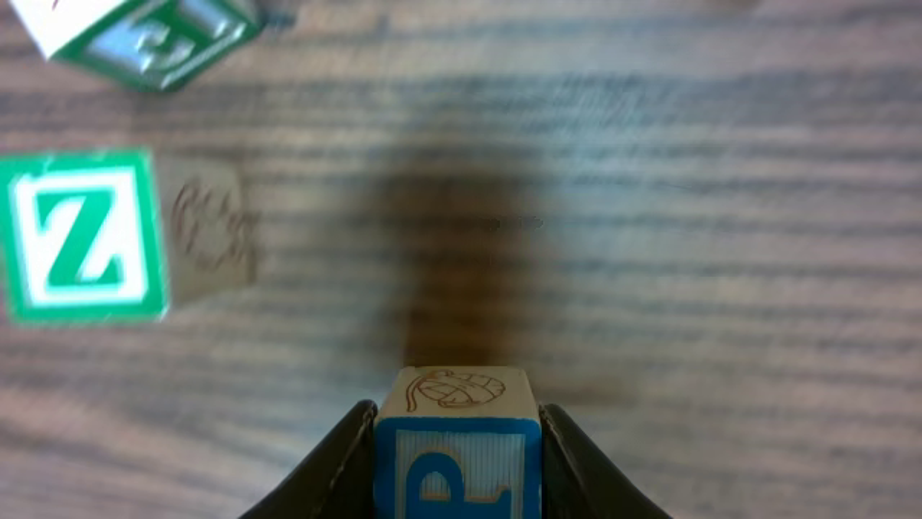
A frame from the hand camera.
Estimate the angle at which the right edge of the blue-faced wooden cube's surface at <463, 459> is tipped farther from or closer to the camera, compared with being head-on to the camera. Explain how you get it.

Normal (right, down, forward): x=0.05, y=0.00, z=-1.00
Result: Farther from the camera by 3°

